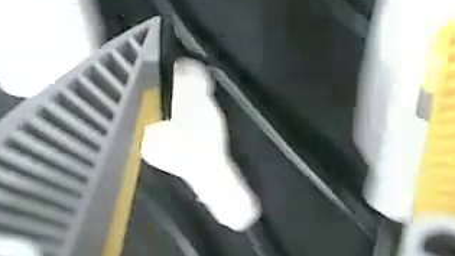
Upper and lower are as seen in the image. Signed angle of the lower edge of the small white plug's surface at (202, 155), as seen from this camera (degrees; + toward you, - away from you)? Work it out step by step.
Normal (right, down, forward): x=0.05, y=0.46, z=-0.89
Result: -30
